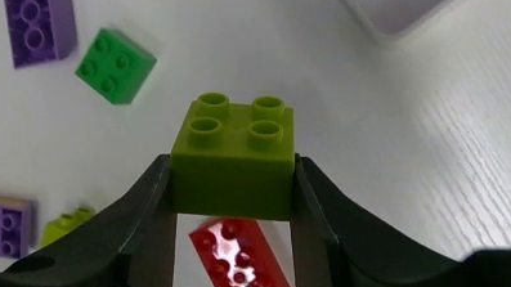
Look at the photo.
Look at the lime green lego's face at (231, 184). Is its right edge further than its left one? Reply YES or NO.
NO
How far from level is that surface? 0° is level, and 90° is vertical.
29 deg
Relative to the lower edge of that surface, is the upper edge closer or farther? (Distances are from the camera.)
closer
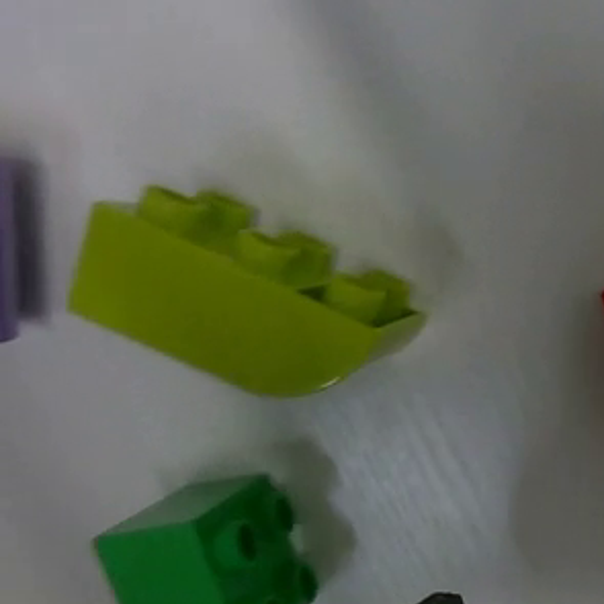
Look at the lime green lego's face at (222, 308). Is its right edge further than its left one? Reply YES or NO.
NO
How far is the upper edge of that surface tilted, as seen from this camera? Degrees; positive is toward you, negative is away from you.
7
